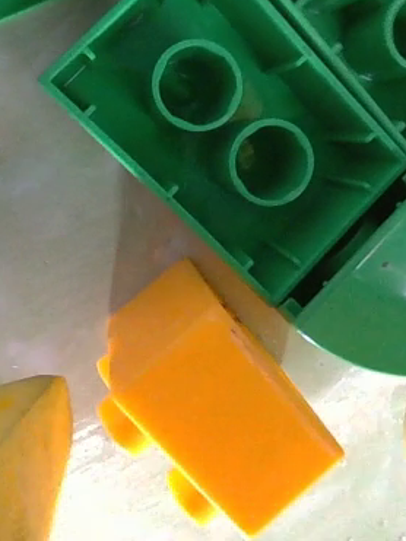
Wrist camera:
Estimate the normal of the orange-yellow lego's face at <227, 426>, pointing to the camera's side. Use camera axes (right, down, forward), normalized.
(0.16, 0.23, -0.96)
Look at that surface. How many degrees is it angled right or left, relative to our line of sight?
13° right
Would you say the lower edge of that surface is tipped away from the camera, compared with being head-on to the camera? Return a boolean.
true
